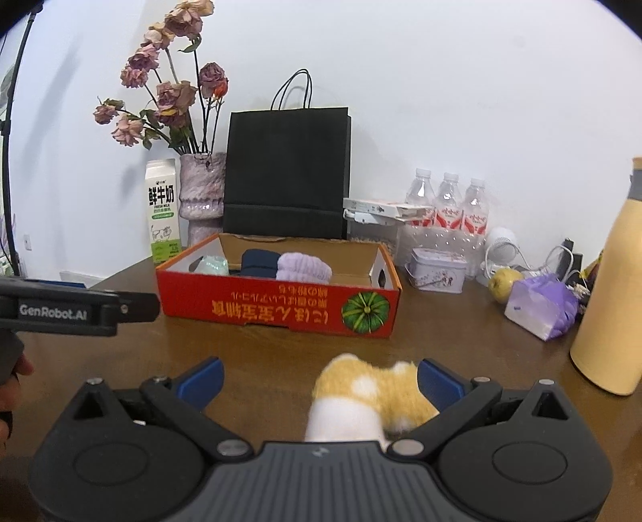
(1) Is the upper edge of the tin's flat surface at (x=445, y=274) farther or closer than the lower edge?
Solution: closer
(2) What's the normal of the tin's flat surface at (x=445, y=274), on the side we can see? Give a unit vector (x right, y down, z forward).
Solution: [-0.07, 0.25, -0.97]
